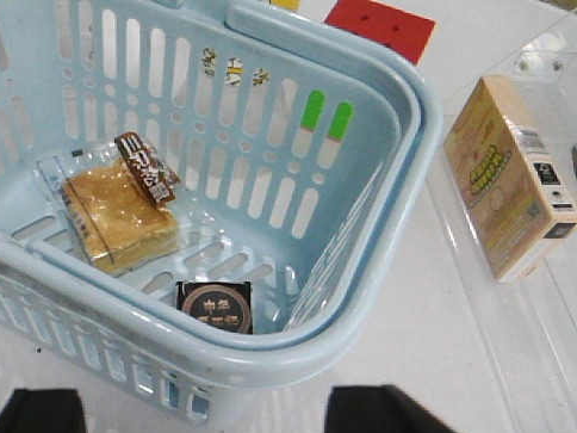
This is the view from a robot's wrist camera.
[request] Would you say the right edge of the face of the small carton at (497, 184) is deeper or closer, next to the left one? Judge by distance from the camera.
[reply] Closer
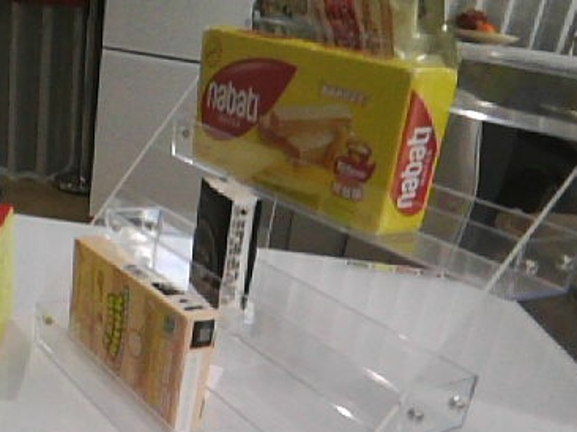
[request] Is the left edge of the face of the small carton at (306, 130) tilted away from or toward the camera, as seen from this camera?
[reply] Away
